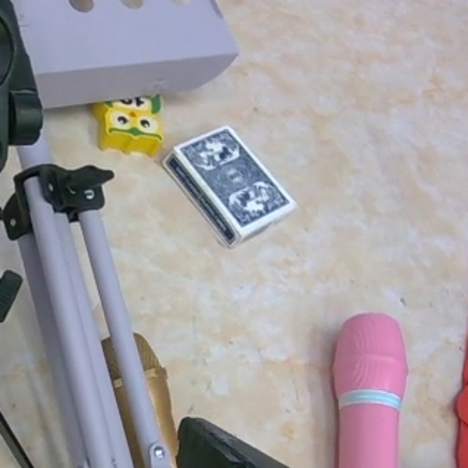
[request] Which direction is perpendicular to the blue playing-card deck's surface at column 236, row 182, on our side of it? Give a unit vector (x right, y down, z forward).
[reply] [0.47, -0.53, -0.71]
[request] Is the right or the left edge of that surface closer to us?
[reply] The left edge.
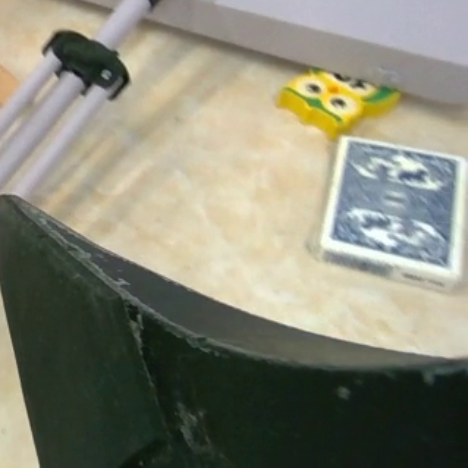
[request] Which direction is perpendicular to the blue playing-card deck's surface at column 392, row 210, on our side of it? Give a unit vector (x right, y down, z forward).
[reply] [0.11, -0.50, -0.86]
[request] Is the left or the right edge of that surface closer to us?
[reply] The left edge.
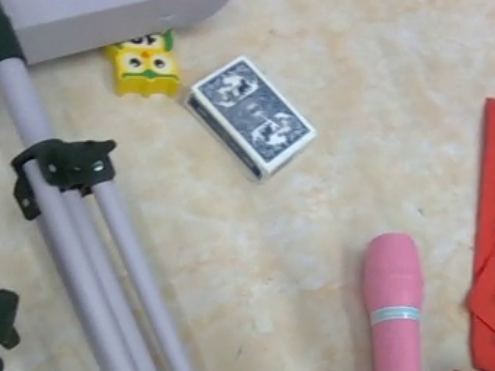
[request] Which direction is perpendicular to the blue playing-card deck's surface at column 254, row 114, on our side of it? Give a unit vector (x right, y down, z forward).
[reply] [0.33, -0.50, -0.80]
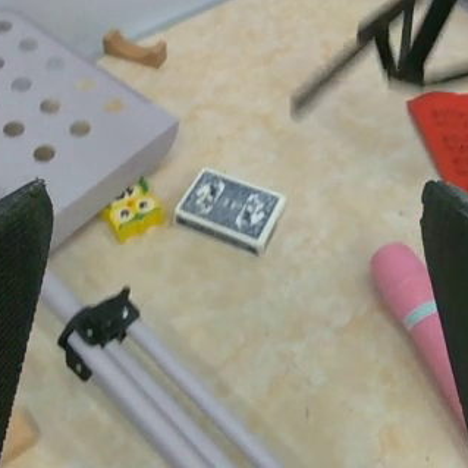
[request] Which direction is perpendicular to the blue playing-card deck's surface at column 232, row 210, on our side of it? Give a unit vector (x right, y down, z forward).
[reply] [0.03, -0.60, -0.80]
